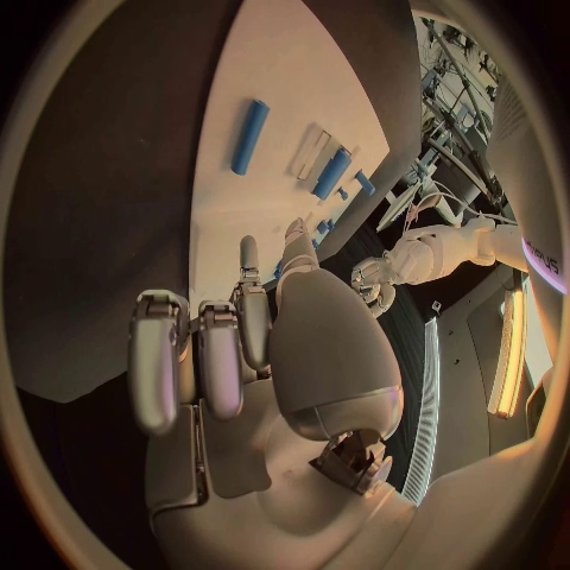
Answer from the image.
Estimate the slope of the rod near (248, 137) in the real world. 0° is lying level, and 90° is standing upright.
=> 5 degrees
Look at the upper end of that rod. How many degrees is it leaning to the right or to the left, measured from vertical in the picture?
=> to the right by 20 degrees
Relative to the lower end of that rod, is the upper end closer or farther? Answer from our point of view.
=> closer
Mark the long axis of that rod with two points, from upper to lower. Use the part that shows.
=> (262, 101) and (236, 173)
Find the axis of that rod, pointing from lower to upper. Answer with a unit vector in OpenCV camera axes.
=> (0.48, -0.60, -0.64)
